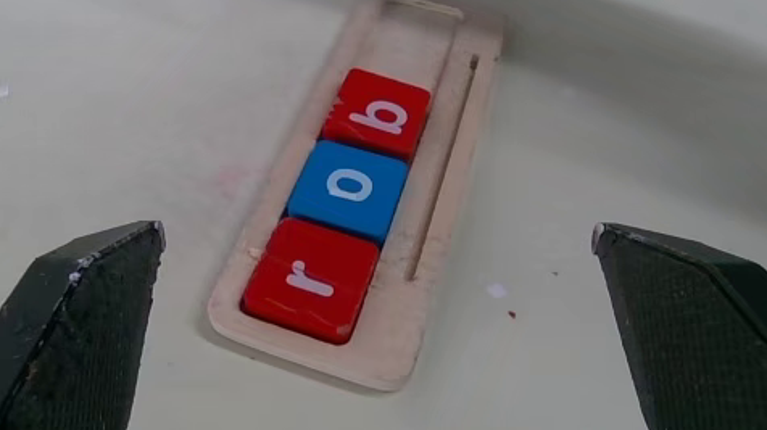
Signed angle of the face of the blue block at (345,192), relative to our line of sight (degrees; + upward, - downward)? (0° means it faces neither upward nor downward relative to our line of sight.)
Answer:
36
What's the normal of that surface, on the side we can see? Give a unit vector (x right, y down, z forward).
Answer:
(0.13, -0.56, -0.82)
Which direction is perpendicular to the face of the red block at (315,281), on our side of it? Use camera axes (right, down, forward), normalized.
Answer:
(0.11, -0.57, -0.81)
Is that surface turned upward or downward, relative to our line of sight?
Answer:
up
